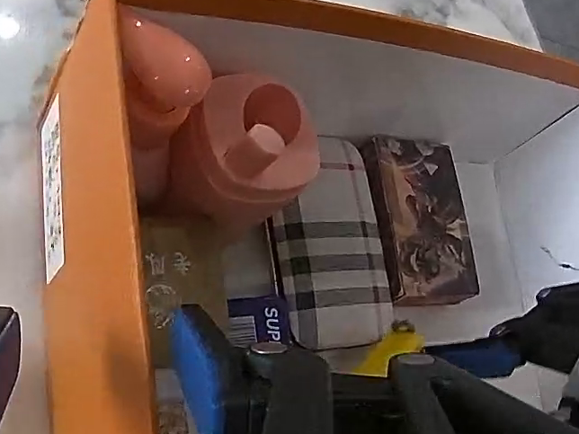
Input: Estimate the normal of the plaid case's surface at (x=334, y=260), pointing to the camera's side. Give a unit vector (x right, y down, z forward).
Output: [0.52, -0.30, -0.80]
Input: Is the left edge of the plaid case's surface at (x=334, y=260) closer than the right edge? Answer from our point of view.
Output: Yes
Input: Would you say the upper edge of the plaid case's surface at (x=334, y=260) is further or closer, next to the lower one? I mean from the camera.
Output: Further
